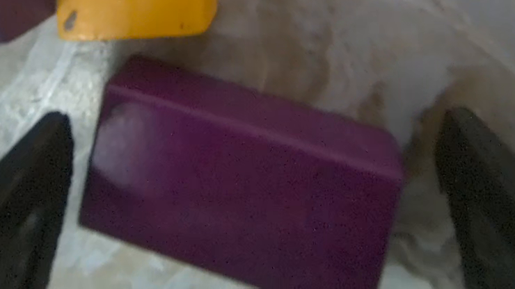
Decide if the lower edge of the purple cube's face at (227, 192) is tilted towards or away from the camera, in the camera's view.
away
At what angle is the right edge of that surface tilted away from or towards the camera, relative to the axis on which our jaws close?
8° towards
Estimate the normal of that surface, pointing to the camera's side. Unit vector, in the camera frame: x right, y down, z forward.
x=-0.14, y=0.54, z=-0.83
